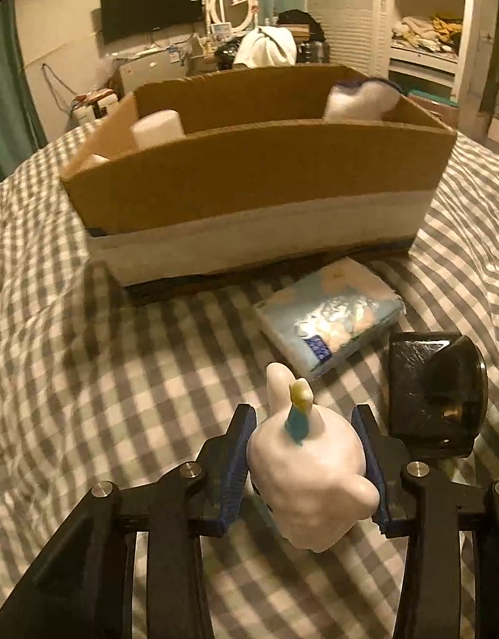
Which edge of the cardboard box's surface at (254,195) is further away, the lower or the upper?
The lower edge
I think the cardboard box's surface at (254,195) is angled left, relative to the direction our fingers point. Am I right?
No
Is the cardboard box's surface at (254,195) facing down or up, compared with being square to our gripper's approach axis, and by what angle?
43° down
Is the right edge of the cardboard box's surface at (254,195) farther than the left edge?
Yes
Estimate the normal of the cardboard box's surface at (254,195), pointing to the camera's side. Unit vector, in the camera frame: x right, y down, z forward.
[0.18, 0.79, -0.59]
